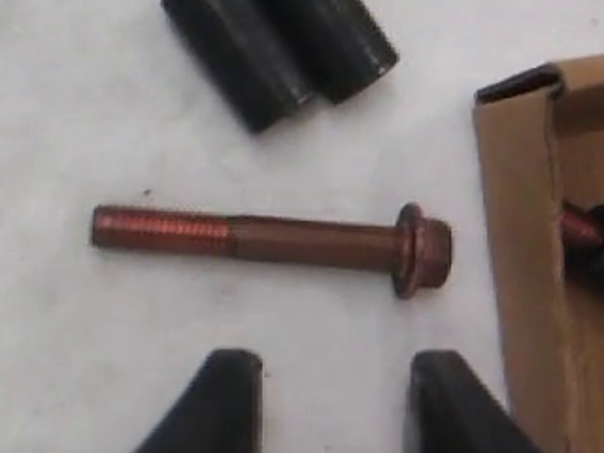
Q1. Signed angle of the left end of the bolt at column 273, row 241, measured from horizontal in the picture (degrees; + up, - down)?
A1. 5

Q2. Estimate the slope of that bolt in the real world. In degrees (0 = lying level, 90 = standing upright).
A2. 3 degrees

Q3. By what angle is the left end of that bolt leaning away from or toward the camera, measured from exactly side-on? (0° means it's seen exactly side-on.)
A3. toward by 8 degrees

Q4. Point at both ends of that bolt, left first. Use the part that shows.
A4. column 91, row 226 and column 450, row 256

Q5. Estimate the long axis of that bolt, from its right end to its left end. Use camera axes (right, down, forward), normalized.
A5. (-0.98, -0.09, -0.16)

